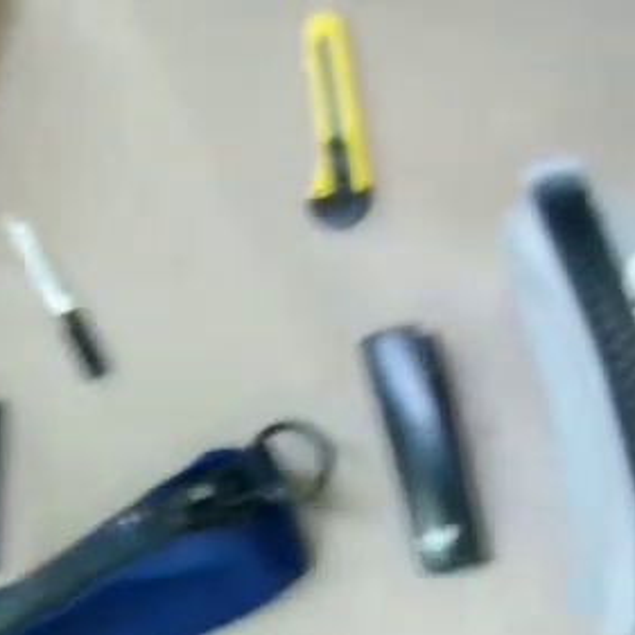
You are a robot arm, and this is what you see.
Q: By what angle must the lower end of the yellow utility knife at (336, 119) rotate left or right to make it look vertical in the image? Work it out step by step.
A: Ends: lower (345, 227); upper (323, 12)
Result: turn it left by 6°
